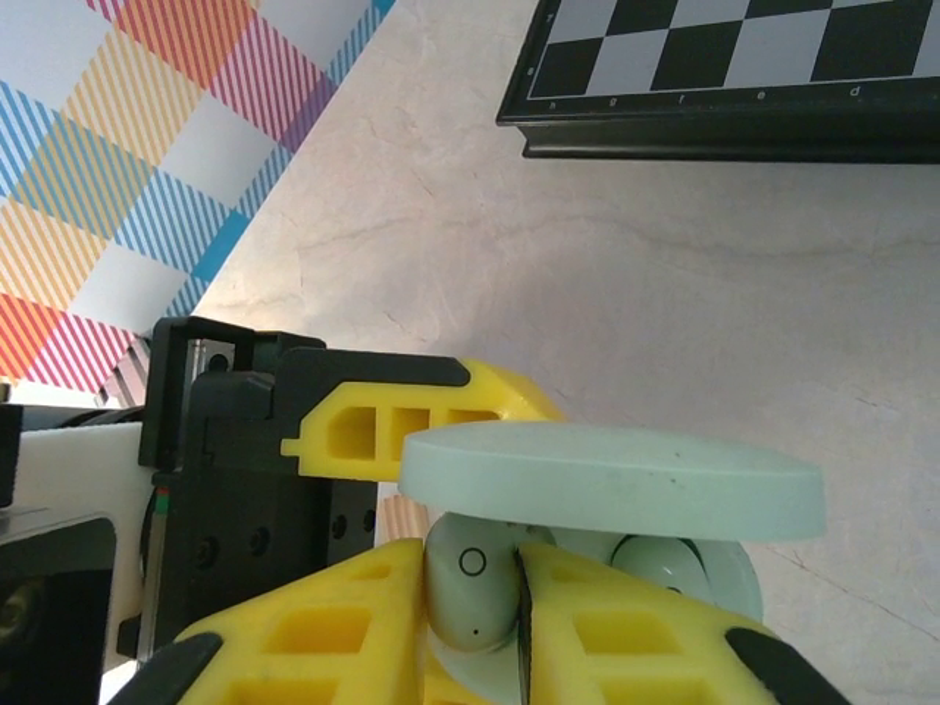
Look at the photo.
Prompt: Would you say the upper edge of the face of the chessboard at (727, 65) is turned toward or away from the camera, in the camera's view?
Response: away

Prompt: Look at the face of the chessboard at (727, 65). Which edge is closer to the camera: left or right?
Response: right

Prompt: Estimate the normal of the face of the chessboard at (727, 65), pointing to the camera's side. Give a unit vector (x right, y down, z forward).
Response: x=-0.52, y=-0.27, z=-0.81

